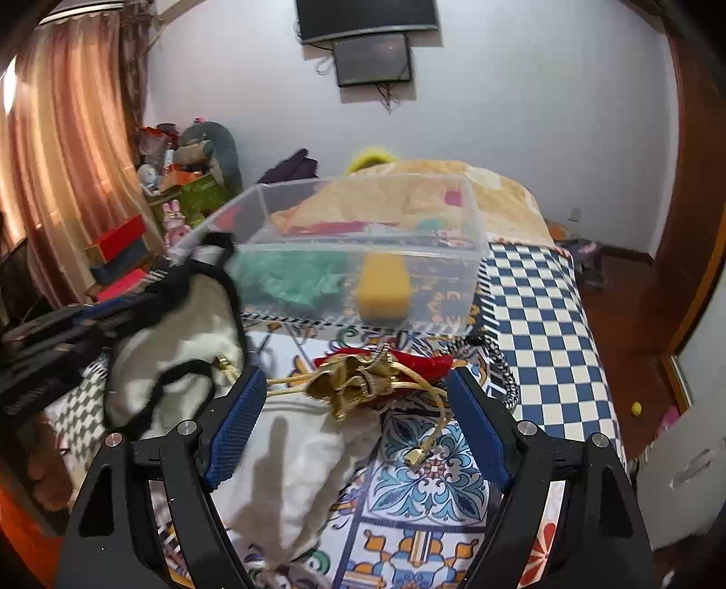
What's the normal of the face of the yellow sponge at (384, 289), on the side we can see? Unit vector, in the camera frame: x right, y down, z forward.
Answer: [-0.24, 0.68, -0.69]
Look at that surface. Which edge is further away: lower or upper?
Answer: lower
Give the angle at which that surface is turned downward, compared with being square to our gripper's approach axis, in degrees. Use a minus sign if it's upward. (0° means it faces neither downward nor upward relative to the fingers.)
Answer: 32
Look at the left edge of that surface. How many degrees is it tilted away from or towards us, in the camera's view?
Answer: 15° away
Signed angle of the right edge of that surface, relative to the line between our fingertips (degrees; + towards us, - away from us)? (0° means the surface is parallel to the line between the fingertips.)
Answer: 15
